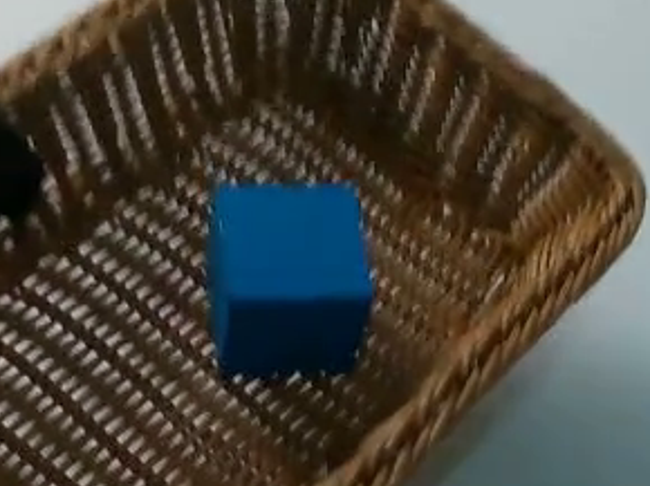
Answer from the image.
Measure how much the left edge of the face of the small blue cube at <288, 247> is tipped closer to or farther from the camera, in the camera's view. 3° closer to the camera
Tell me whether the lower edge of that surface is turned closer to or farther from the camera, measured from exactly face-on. closer to the camera
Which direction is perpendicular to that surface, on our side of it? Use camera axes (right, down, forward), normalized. [0.06, -0.62, -0.78]
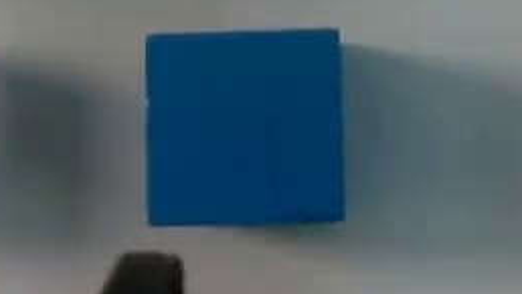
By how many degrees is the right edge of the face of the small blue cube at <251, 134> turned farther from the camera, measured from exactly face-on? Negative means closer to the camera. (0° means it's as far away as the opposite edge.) -3
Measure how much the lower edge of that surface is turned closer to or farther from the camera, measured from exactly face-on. 3° closer to the camera
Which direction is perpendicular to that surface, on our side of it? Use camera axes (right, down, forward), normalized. [-0.04, -0.05, -1.00]
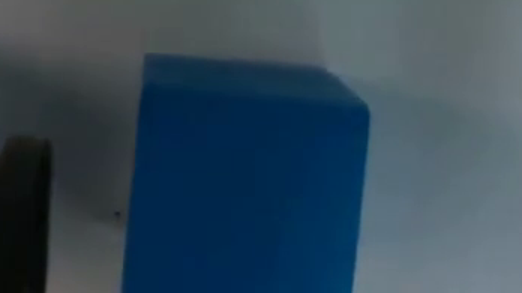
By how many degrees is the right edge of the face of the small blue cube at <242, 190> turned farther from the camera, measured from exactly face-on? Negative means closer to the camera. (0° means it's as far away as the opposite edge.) 5
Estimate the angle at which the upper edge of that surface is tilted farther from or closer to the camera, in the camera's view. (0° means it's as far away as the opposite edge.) 13° closer to the camera
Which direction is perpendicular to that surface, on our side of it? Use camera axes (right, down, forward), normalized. [0.10, 0.18, -0.98]
